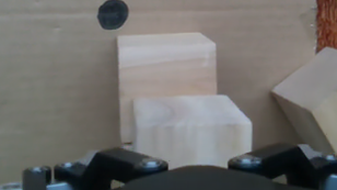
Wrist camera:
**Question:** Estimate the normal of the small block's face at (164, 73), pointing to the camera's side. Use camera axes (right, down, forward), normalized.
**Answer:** [0.12, 0.20, -0.97]

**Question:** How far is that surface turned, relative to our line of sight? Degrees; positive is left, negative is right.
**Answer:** -6

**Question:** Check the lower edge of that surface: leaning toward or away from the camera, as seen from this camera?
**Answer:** away

